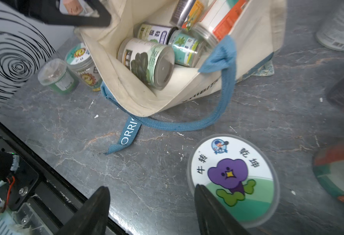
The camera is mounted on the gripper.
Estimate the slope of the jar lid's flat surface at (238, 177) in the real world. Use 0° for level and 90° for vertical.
2 degrees
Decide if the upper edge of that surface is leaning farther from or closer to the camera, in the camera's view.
farther
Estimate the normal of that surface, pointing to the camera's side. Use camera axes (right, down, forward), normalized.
x=-0.13, y=-0.49, z=-0.86
